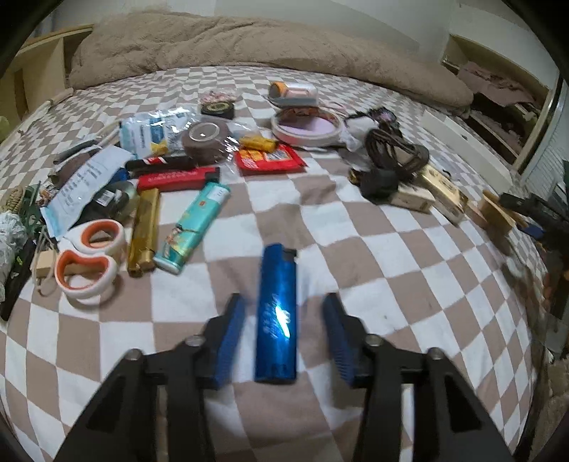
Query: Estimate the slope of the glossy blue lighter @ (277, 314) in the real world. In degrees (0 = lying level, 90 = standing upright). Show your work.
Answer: Ends: upper (276, 243); lower (278, 383)
Axis, lower to upper (right, down, forward): [-0.03, -0.79, 0.62]
Up: [0.14, -0.65, -0.75]
Result: 2 deg.
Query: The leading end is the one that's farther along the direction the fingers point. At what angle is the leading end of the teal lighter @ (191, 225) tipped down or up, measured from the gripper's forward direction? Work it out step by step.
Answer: Ends: upper (223, 183); lower (163, 270)
Axis, lower to upper (right, down, forward): [0.28, -0.72, 0.63]
Fingers: [-0.02, -0.21, 0.98]
Result: Up by 37 deg.
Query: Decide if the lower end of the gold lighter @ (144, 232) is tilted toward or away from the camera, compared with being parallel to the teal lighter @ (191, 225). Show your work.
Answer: Ends: lower (139, 277); upper (152, 187)
Axis, upper to lower (right, down, forward): [0.30, 0.74, -0.60]
Other ends: lower (163, 270); upper (223, 183)
Other axis, upper to lower: [-0.28, 0.72, -0.63]
Result: Toward.
